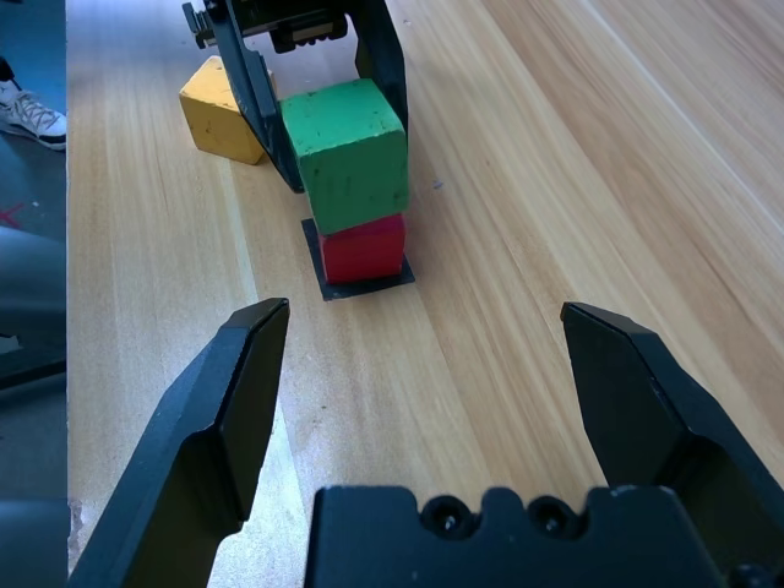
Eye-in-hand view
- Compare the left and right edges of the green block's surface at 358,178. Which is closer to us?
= The left edge.
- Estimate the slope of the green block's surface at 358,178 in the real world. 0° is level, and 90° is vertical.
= 81°.
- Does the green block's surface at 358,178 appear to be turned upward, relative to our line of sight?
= No.
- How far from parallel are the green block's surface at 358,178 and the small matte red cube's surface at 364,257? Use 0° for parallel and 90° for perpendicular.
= 10°.
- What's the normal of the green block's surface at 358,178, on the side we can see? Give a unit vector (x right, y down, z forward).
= (0.34, 0.75, -0.57)
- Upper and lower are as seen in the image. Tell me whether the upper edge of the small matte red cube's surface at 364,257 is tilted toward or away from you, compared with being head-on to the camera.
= Toward me.
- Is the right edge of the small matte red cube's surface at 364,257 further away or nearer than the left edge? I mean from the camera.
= Further away.
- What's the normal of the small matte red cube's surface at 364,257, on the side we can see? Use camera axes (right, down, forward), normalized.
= (0.23, 0.85, -0.48)
